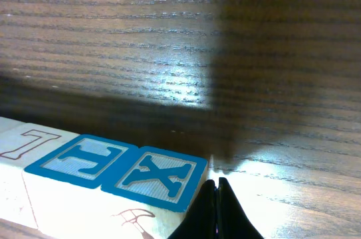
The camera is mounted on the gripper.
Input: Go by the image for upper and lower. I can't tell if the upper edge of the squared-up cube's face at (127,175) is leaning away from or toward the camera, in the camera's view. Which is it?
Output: Away.
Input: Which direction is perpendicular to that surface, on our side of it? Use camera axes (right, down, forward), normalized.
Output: (0.00, -0.84, -0.54)
